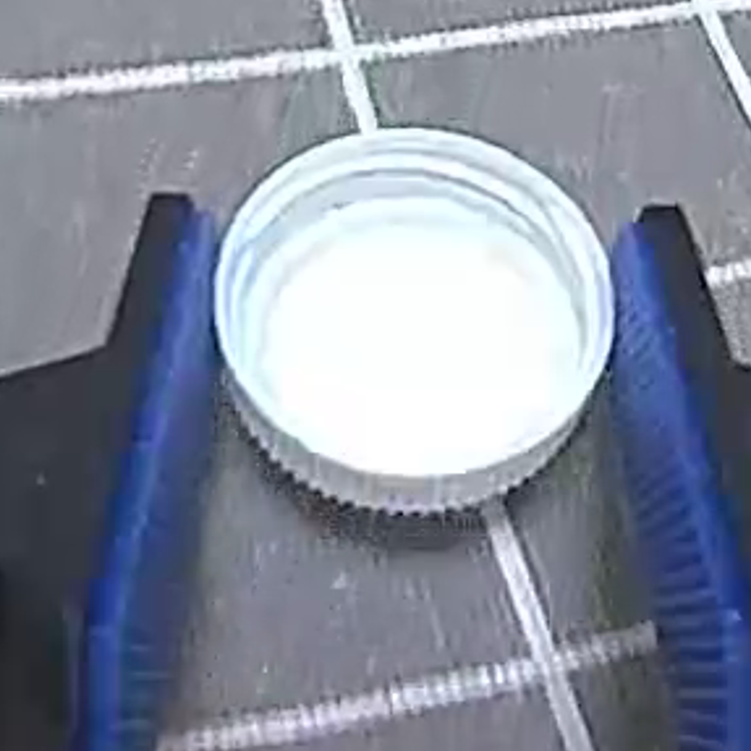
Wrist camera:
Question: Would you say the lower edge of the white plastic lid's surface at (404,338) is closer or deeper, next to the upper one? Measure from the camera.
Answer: closer

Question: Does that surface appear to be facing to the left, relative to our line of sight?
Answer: no

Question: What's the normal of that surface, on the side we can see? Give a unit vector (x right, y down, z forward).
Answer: [0.15, -0.31, -0.94]

